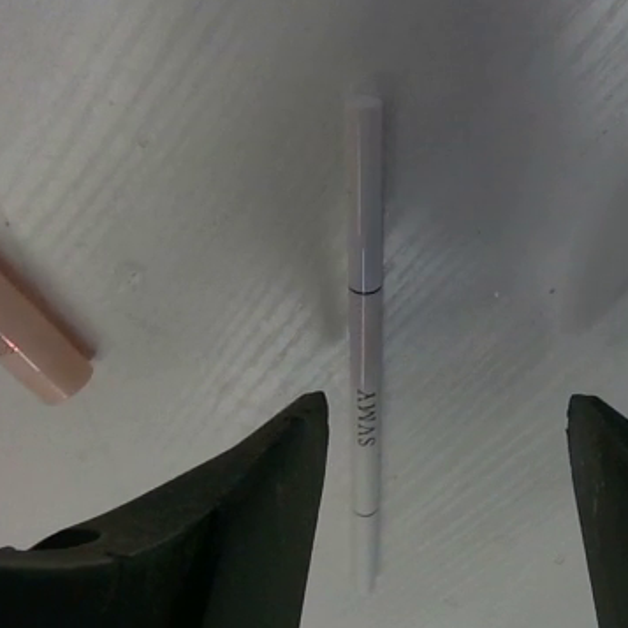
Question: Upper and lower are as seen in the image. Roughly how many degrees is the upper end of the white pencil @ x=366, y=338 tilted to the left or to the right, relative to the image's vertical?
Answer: To the left by 1°

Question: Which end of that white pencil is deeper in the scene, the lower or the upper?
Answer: The lower end

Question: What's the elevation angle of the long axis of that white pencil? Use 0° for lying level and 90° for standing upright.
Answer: 0°

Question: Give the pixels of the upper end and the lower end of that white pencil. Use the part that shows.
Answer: x=364, y=94 and x=369, y=590

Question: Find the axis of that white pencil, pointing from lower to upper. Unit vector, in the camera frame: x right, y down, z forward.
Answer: [-0.05, -0.80, -0.60]

